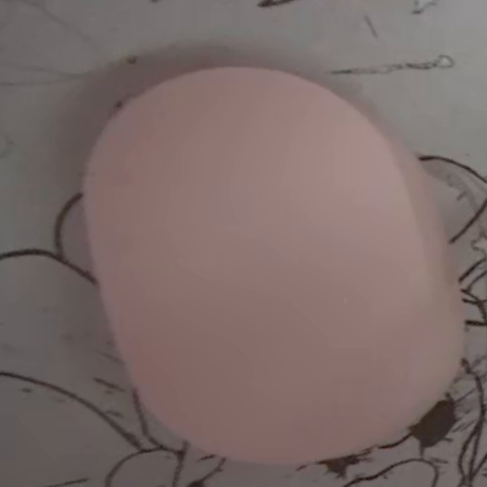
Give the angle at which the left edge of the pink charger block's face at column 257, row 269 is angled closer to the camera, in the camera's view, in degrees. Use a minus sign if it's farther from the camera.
-23
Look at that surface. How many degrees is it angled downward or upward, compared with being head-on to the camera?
Upward by 4 deg.
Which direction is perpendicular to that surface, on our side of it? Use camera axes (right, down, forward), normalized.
(-0.39, -0.09, -0.92)
